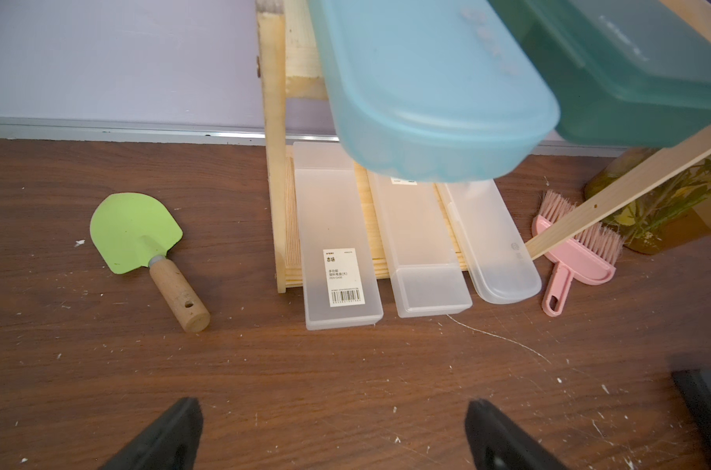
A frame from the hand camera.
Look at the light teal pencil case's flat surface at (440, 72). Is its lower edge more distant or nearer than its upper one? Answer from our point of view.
nearer

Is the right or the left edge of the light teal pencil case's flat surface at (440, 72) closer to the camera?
the left edge

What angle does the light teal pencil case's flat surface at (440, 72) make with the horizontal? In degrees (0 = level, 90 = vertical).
4 deg

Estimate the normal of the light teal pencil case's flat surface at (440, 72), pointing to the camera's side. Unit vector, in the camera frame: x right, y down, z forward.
[0.21, -0.45, -0.87]

